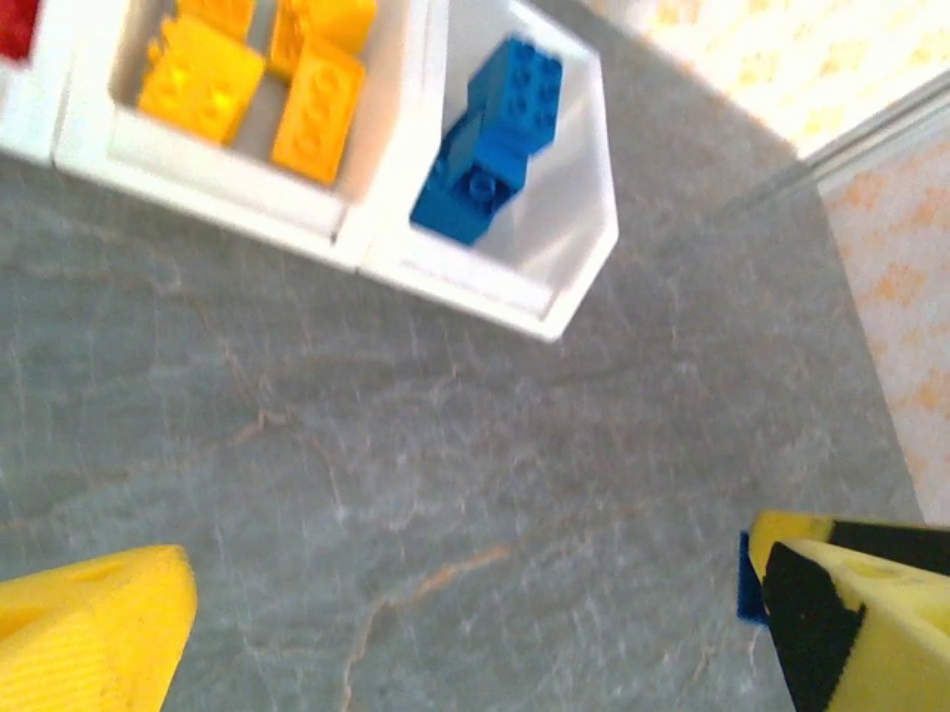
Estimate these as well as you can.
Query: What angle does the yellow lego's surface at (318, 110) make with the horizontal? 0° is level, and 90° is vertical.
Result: 25 degrees
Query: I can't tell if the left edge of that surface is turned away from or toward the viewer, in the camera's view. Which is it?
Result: Toward
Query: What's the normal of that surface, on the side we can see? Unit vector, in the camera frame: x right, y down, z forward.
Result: (0.53, 0.07, -0.85)
